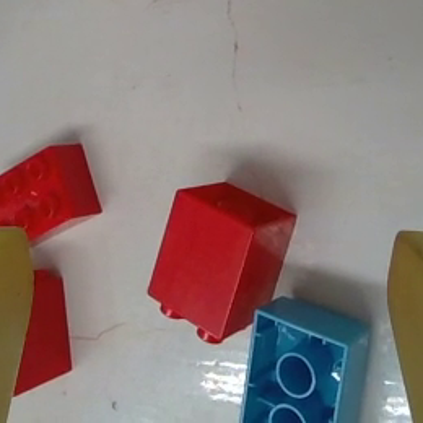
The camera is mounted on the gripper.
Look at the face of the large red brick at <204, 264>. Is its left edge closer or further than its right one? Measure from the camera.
Further

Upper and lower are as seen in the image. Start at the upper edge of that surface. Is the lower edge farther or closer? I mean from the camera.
Farther

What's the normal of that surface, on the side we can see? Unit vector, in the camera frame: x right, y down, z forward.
[-0.54, 0.12, -0.83]

